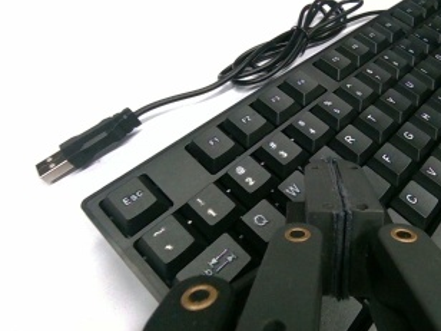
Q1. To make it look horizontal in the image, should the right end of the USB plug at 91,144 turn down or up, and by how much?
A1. Turn it 34 deg down.

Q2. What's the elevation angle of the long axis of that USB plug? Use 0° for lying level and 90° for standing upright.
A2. 7 deg.

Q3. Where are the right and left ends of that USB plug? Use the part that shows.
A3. 135,114 and 41,177

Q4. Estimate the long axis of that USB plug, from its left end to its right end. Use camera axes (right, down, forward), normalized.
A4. (0.73, -0.64, 0.22)

